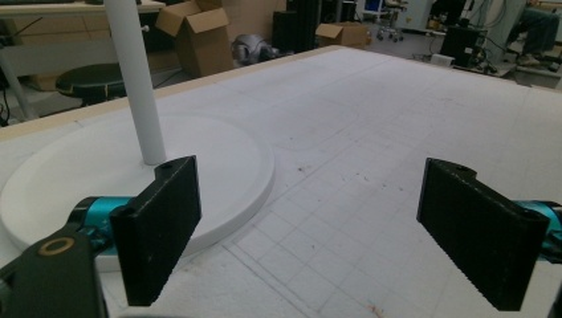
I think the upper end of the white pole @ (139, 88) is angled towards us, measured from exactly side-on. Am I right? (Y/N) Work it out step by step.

Ends: upper (120, 0); lower (155, 164)
Axis, lower to upper (right, down, forward): (0.05, -0.85, -0.53)
Result: Y

